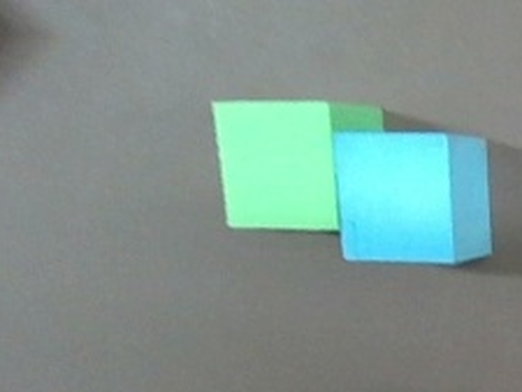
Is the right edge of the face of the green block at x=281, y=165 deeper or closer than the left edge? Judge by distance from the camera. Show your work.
Normal (right, down, forward): (-0.54, 0.10, -0.84)
Result: Closer.

